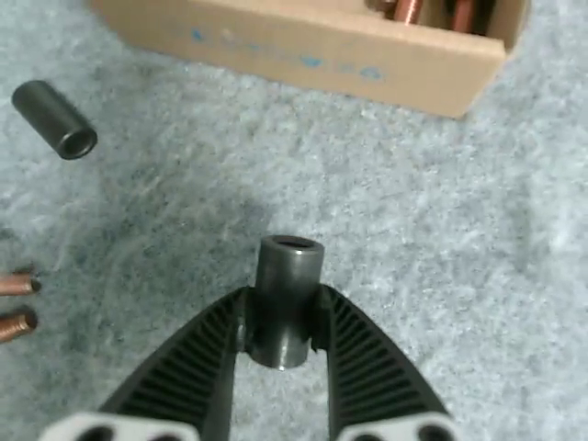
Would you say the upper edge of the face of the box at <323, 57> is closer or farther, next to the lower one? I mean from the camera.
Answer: closer
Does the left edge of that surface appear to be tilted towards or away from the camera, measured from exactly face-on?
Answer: away from the camera
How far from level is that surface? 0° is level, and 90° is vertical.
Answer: 89°
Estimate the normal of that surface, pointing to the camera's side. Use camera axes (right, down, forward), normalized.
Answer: x=-0.27, y=0.96, z=-0.10
